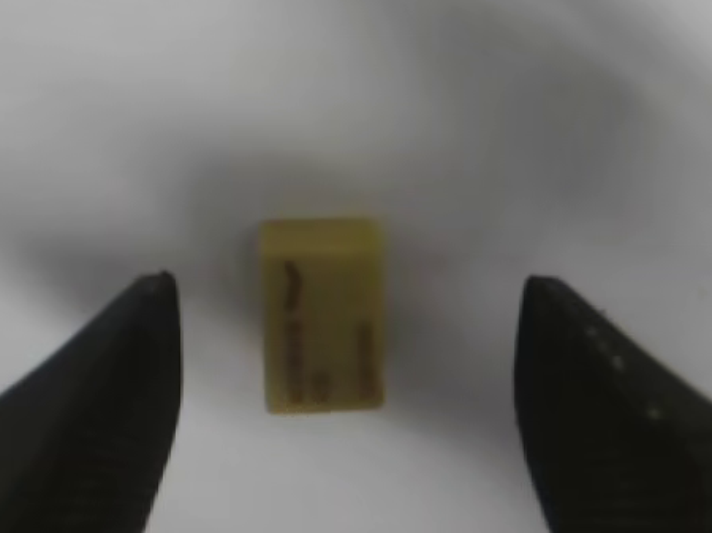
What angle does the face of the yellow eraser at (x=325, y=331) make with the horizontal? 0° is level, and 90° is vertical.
4°.
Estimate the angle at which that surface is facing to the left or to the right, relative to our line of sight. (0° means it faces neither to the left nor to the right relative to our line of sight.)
Right by 2°.
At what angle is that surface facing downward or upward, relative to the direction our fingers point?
Up by 8°.
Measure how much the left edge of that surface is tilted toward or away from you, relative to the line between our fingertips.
Toward by 3°.
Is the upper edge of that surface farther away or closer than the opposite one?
Closer.
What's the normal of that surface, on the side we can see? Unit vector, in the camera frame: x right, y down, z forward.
[0.08, 0.39, -0.92]
